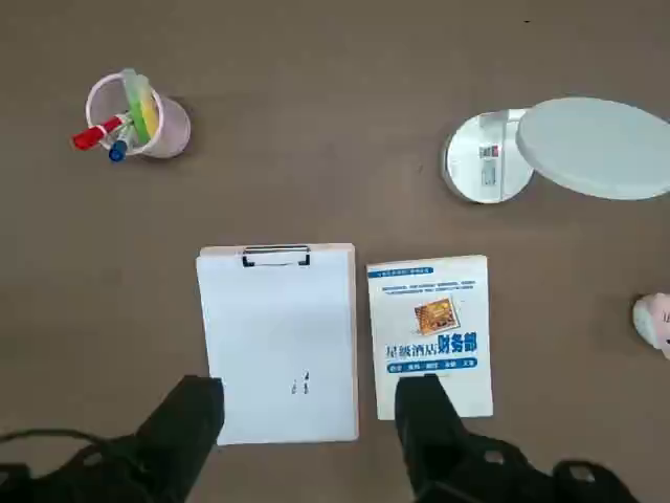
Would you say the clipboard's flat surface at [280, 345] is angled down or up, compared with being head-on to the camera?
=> Down.
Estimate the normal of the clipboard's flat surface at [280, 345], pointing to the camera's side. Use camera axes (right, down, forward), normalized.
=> (-0.01, 0.17, -0.98)
